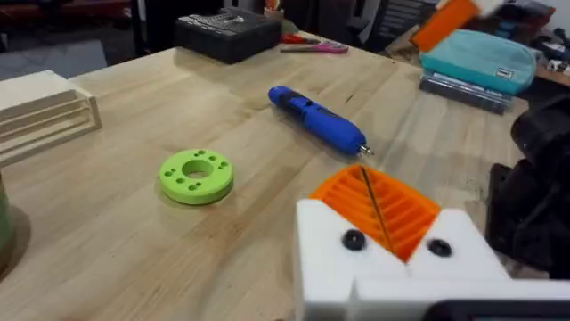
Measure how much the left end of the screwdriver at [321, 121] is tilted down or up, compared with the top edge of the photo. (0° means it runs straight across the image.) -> Up by 33°
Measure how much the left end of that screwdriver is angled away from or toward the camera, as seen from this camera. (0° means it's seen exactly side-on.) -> Away by 34°
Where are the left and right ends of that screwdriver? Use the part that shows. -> [270, 88] and [372, 155]
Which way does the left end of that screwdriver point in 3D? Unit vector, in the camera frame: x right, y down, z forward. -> (-0.64, -0.53, 0.56)
